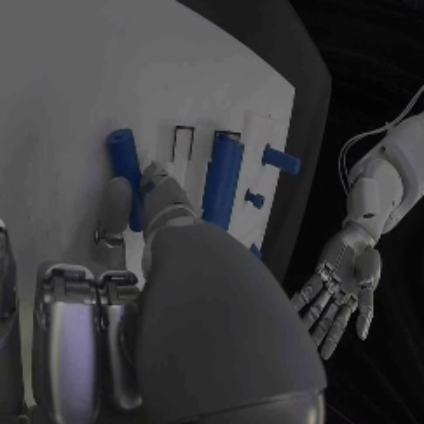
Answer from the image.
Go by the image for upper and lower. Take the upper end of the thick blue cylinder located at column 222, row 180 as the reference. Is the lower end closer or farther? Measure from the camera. farther
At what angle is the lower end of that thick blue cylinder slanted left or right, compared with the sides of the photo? 12° left
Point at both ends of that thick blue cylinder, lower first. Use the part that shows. column 212, row 224 and column 231, row 135
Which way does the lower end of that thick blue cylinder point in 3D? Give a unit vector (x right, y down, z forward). [-0.25, 0.93, 0.28]
